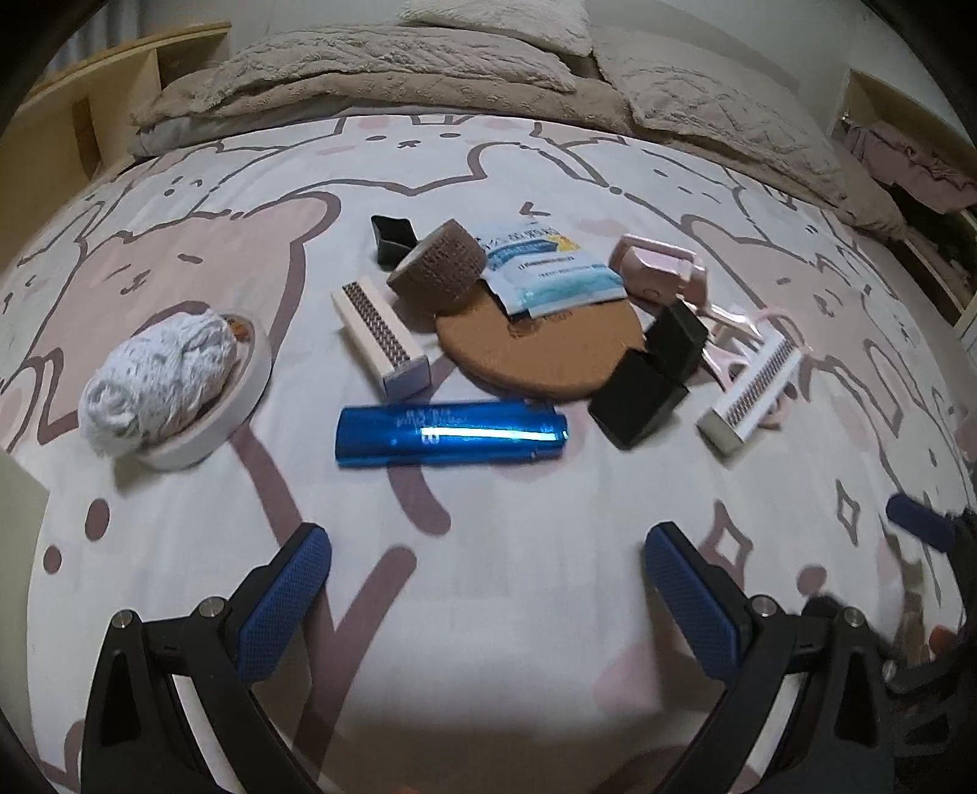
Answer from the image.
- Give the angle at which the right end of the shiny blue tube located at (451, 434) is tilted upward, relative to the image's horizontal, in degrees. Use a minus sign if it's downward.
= 2
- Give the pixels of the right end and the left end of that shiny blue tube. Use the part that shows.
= (568, 430) and (334, 437)
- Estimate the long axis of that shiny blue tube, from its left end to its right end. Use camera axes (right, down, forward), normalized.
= (1.00, -0.02, 0.08)
